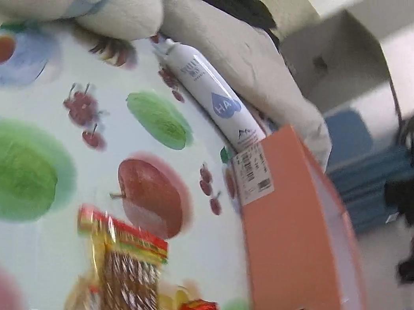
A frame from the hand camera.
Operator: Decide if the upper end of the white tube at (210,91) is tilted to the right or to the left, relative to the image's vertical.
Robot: To the left
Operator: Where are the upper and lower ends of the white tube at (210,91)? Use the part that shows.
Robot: (164,39) and (251,146)
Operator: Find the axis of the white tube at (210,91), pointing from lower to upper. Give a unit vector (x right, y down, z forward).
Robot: [-0.58, -0.78, -0.22]
